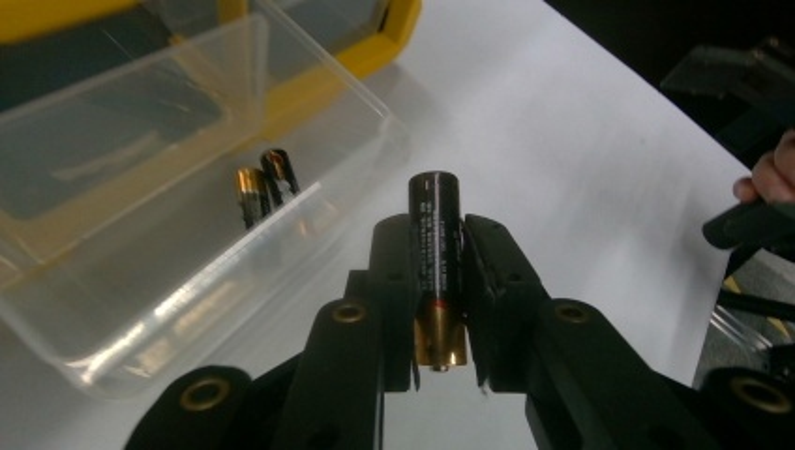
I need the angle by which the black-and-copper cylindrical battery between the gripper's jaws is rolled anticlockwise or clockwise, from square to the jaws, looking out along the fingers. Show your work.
Ends: upper [432, 172]; lower [444, 370]
Axis, lower to upper (right, down, forward): (-0.03, -0.93, 0.38)
Fingers: (0.00, -0.30, 0.95)
Result: 2° anticlockwise
